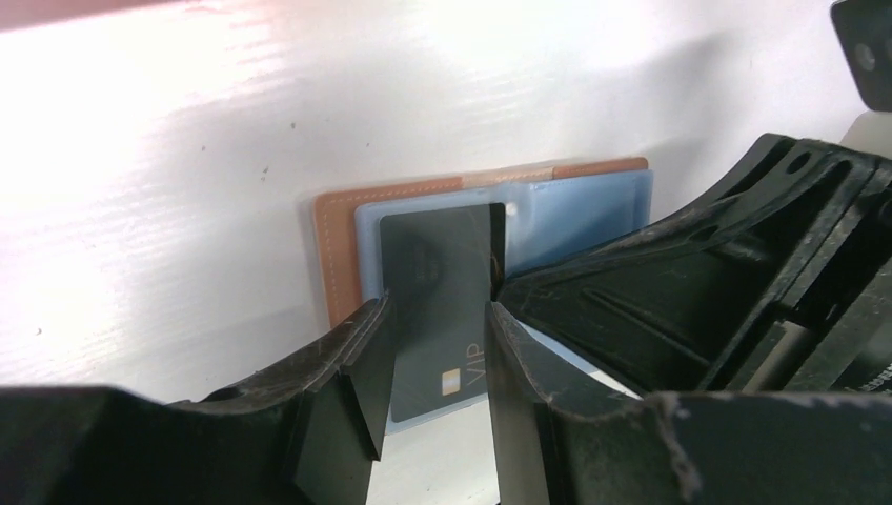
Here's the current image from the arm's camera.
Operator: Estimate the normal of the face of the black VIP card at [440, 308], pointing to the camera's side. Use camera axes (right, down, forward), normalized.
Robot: x=0.38, y=0.25, z=-0.89
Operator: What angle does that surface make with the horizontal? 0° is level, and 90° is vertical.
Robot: 4 deg
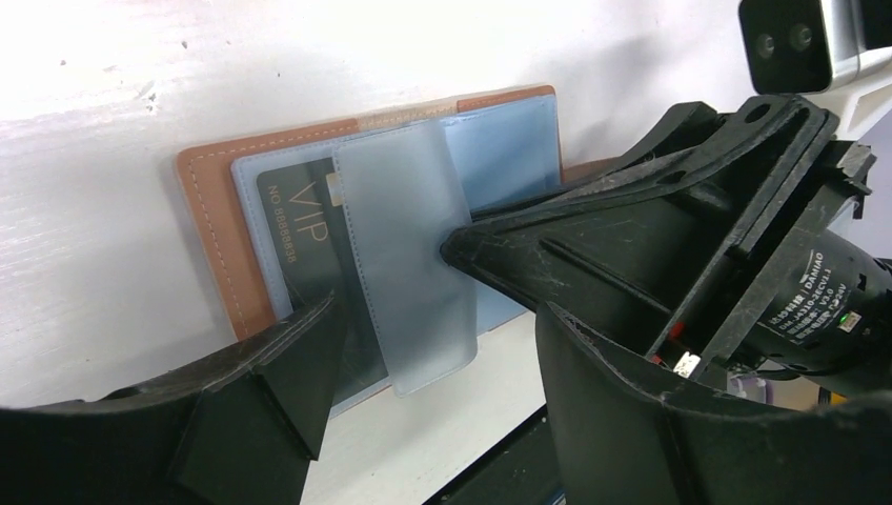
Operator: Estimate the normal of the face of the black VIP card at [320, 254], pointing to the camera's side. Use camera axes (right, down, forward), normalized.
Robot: x=0.58, y=0.18, z=-0.79
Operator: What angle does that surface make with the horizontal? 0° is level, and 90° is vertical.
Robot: 1 deg
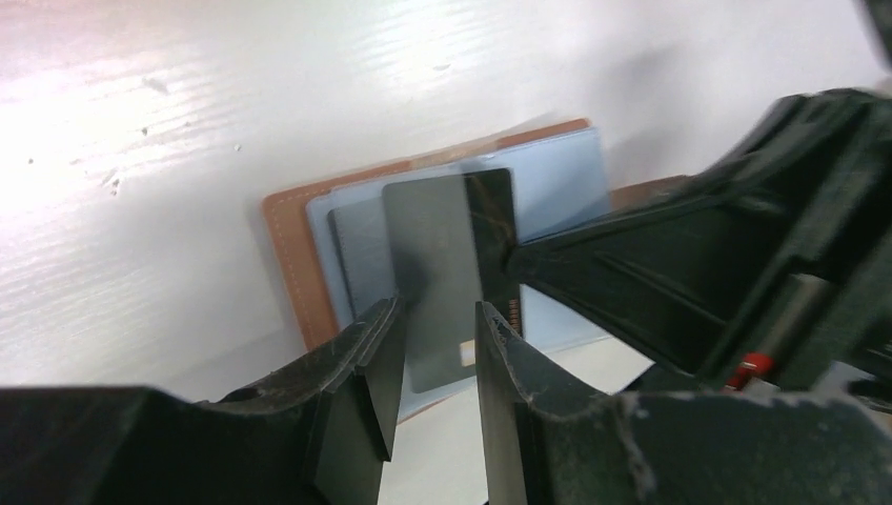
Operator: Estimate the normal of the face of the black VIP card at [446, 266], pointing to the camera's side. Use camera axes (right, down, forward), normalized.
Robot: x=0.41, y=0.13, z=-0.90
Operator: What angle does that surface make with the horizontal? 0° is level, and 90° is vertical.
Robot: 7 deg
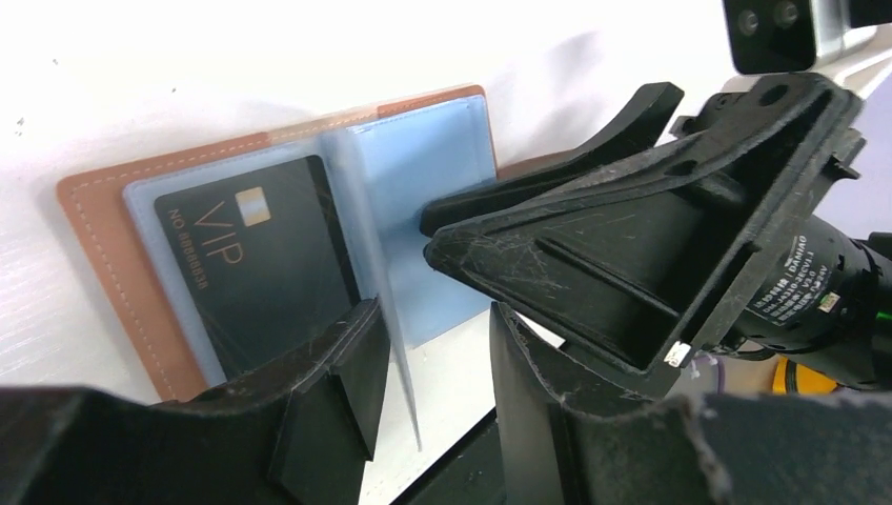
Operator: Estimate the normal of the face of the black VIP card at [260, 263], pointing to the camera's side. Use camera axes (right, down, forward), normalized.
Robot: x=0.66, y=0.11, z=-0.75
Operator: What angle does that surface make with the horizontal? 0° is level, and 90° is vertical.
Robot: 3 deg
